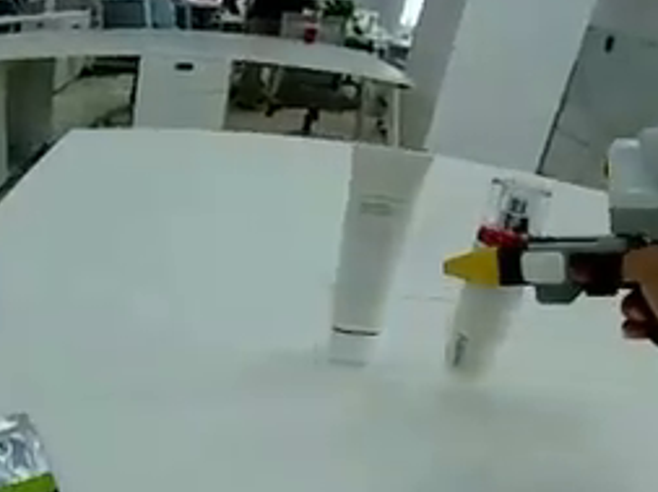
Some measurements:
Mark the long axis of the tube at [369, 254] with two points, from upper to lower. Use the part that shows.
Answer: [393, 146] and [347, 362]
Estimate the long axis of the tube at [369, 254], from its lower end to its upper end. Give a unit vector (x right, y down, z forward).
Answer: [0.15, -0.91, -0.40]
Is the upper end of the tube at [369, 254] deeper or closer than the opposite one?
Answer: Closer
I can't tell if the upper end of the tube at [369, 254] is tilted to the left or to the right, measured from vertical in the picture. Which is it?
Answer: Right
